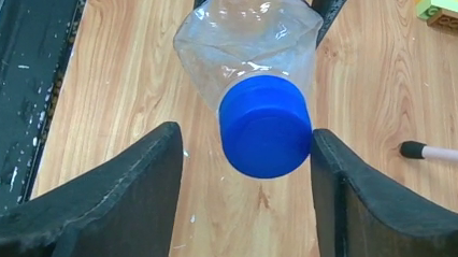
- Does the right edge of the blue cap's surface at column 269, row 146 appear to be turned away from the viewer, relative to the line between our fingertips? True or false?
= True.
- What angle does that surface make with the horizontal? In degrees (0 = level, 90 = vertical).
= 51°.
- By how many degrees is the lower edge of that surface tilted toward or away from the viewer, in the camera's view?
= Away by 35°.
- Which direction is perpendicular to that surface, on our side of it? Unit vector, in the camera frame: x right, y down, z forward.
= x=0.07, y=0.53, z=-0.84
